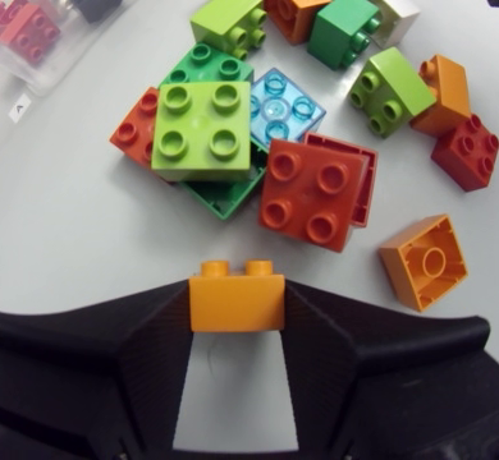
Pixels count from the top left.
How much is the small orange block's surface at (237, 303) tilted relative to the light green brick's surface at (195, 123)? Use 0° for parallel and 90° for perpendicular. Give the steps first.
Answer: Normal (right, down, forward): (0.03, 0.02, -1.00)
Other normal: (0.02, -0.03, -1.00)
Result: 3 degrees
